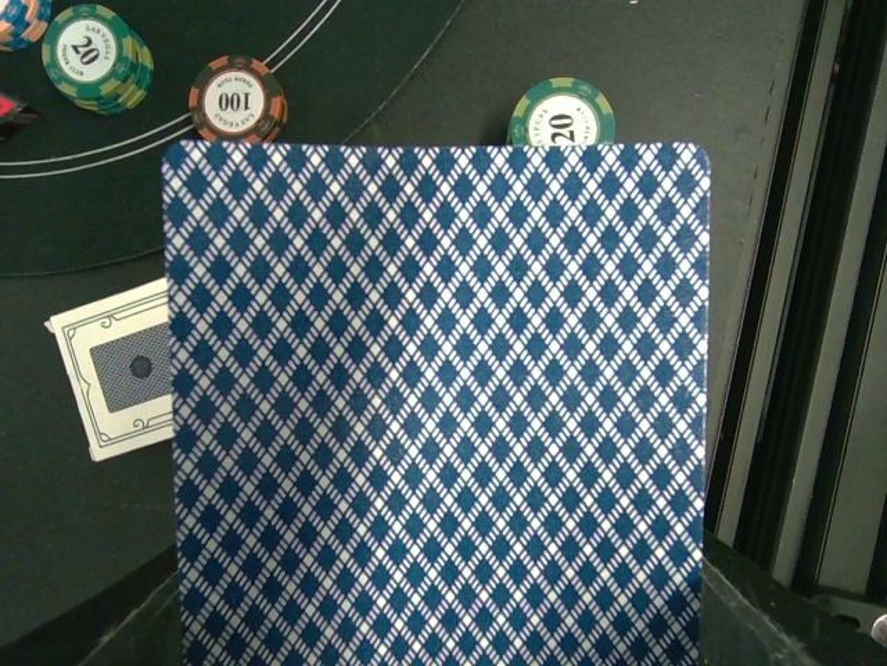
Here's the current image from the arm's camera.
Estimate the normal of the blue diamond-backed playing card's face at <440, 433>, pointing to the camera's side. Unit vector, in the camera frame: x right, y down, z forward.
x=0.05, y=0.03, z=-1.00
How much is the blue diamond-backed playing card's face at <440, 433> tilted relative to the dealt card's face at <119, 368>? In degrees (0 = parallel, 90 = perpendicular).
7°
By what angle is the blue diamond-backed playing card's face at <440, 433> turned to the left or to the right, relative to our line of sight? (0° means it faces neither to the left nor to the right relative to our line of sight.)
2° to the right
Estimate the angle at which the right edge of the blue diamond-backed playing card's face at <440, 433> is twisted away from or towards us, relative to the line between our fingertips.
4° away from us
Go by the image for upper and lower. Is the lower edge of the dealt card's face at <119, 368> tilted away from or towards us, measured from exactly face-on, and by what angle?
4° away from us
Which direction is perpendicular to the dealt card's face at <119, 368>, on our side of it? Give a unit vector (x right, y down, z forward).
x=-0.07, y=0.01, z=-1.00
